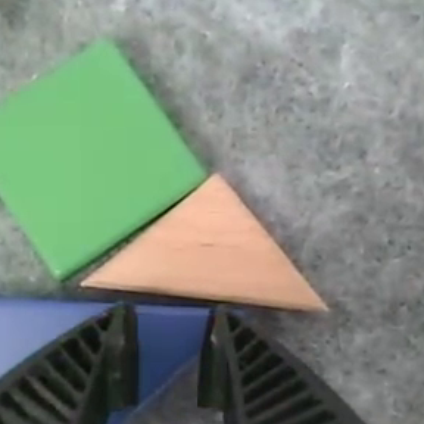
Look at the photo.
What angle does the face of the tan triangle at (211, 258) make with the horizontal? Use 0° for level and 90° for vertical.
1 degree
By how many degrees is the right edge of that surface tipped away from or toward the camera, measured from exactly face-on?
Away from the camera by 4 degrees
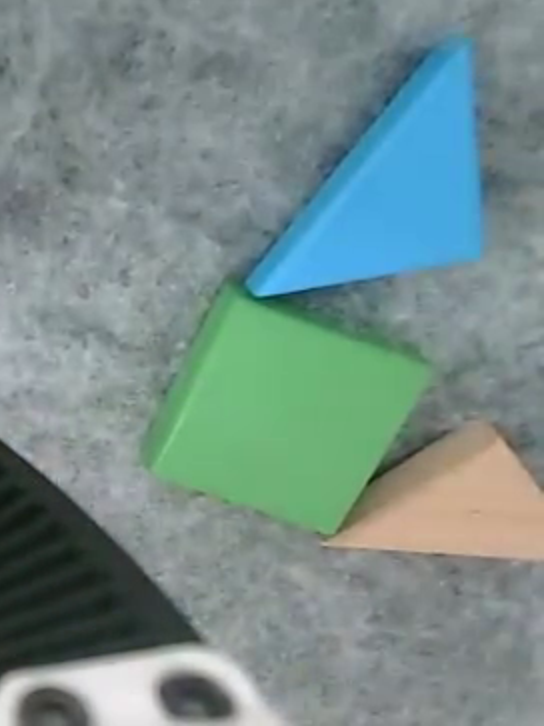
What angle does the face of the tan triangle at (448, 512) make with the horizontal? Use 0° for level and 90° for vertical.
1 degree
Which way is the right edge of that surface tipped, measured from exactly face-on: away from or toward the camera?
Away from the camera
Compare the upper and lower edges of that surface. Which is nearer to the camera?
The upper edge
